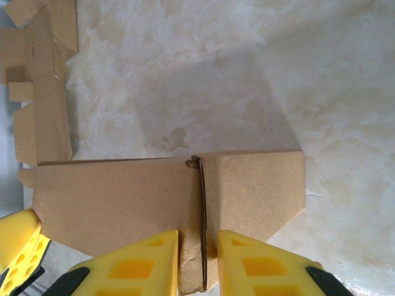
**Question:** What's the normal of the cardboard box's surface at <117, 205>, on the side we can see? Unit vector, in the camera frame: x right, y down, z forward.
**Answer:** (-0.60, -0.02, -0.80)

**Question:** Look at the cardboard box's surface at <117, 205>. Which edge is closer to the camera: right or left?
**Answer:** right

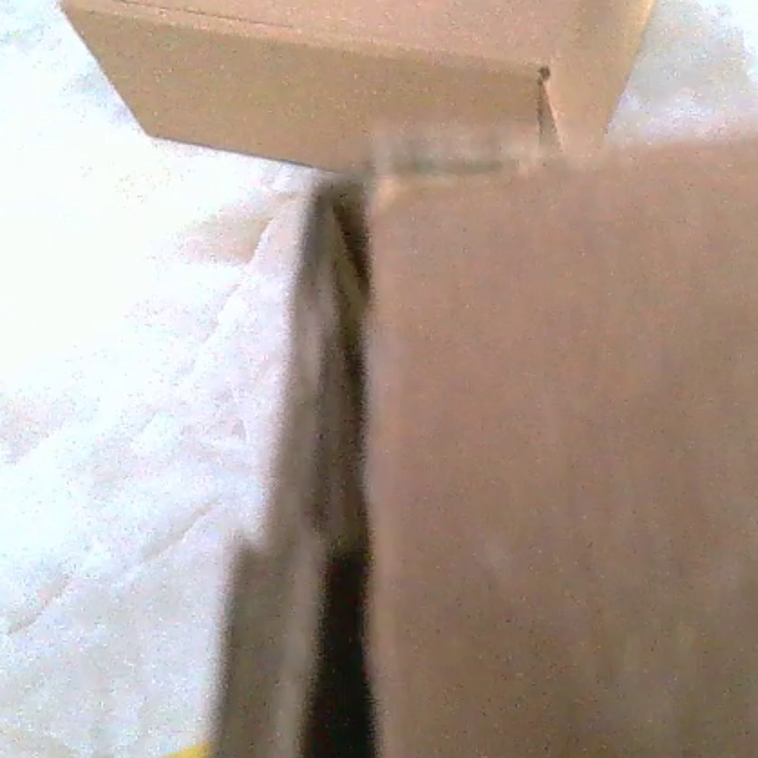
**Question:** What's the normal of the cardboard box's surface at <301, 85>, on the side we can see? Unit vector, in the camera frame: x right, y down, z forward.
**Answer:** (-0.38, 0.84, -0.39)

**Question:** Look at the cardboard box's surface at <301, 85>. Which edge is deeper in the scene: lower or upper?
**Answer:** lower

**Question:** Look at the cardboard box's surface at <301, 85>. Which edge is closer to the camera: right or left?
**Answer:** right

